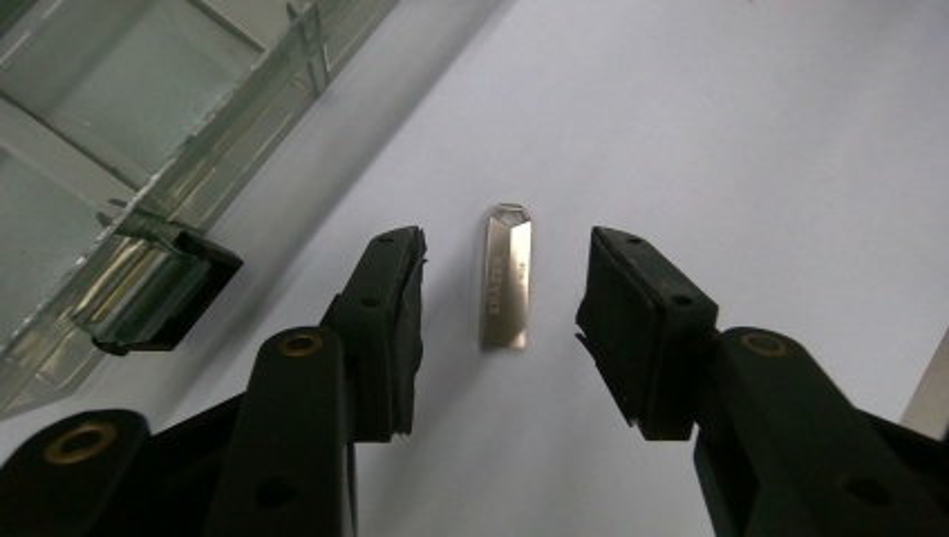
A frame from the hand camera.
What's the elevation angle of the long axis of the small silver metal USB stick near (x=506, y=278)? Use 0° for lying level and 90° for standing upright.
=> 2°
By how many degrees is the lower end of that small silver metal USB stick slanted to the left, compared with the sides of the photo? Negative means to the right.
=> 2
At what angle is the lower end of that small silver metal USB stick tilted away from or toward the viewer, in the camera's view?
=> 1° toward the viewer
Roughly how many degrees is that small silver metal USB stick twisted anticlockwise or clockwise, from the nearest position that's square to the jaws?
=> 3° clockwise
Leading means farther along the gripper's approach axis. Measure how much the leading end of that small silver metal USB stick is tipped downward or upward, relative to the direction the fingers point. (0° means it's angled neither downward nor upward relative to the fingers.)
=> 70° upward
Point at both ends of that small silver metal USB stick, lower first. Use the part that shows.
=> (x=503, y=351) and (x=509, y=205)
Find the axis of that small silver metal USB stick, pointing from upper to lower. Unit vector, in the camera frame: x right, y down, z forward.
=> (-0.04, 1.00, -0.04)
